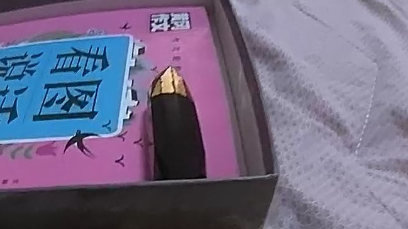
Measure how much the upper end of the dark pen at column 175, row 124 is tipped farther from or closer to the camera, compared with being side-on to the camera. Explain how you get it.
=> Ends: upper column 164, row 67; lower column 185, row 181
Axis, lower to upper (right, down, forward): x=-0.17, y=-0.65, z=0.74
Result: farther from the camera by 49°
